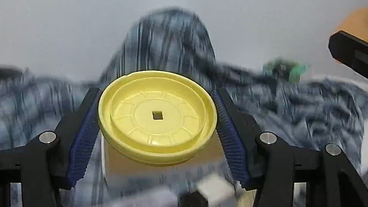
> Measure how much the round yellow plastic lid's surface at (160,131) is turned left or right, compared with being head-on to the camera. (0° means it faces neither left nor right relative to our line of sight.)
Right by 6°.
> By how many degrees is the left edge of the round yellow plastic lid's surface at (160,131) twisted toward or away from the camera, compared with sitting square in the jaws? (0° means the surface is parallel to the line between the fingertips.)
Toward the camera by 4°.
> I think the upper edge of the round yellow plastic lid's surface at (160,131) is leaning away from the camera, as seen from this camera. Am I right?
Yes.
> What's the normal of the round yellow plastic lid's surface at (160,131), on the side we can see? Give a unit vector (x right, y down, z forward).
(0.16, -0.66, -0.73)
